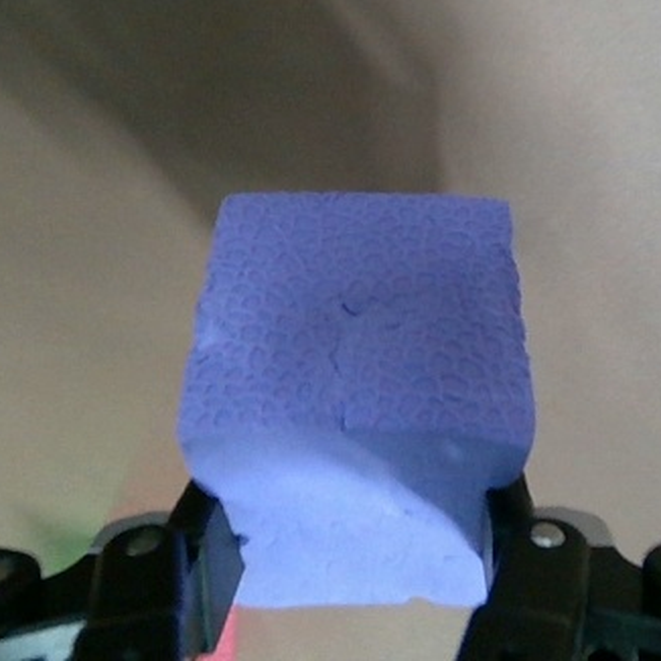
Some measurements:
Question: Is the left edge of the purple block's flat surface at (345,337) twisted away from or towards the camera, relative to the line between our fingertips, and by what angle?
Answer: 0 degrees

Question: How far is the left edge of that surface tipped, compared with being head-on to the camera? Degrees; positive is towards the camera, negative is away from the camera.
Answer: -5

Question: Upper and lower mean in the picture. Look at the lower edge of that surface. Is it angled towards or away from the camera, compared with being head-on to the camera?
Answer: towards

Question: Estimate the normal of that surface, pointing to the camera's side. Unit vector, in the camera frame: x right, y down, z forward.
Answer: x=-0.08, y=-0.62, z=-0.78

